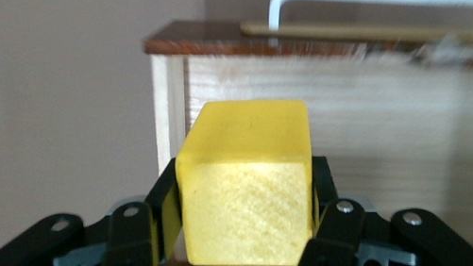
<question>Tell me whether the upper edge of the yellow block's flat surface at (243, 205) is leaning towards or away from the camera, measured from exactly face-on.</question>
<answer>Towards.</answer>
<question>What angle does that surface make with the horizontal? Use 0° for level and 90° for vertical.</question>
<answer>7 deg.</answer>
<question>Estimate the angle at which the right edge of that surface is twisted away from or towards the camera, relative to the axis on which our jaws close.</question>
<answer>2 deg towards.</answer>
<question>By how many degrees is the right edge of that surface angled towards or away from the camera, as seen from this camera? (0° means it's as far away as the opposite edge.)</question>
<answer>6 deg towards.</answer>
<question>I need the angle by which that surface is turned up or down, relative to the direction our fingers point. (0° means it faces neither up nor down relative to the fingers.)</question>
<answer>5 deg down.</answer>
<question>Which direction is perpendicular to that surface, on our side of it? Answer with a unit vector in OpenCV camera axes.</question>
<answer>x=-0.11, y=0.44, z=-0.89</answer>
